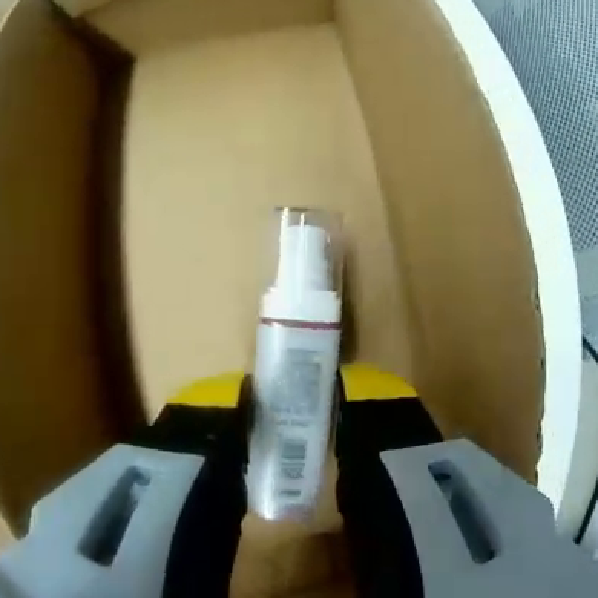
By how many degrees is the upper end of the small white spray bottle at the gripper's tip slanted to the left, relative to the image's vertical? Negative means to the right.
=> -6
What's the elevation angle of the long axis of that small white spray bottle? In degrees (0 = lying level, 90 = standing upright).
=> 10°.
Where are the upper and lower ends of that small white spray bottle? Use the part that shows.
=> (311, 209) and (280, 520)
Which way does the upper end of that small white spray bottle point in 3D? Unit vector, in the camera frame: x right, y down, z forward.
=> x=0.09, y=-0.98, z=0.17
